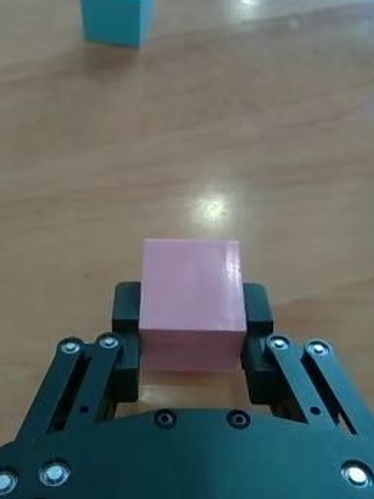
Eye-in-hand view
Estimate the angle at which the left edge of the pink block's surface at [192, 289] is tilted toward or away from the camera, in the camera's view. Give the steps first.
Normal (right, down, forward): (0.01, -0.63, -0.77)
Result: 1° toward.

